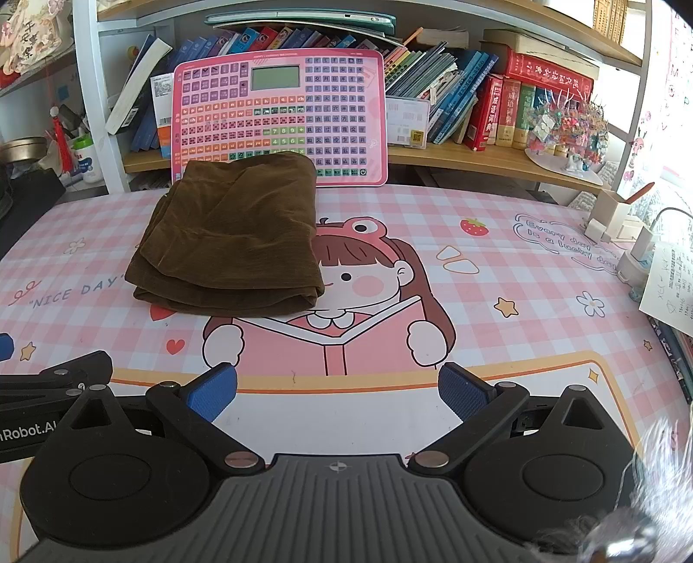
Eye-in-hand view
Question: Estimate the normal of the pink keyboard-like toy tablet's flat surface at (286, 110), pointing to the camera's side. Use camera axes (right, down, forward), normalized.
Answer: [0.12, 0.27, -0.96]

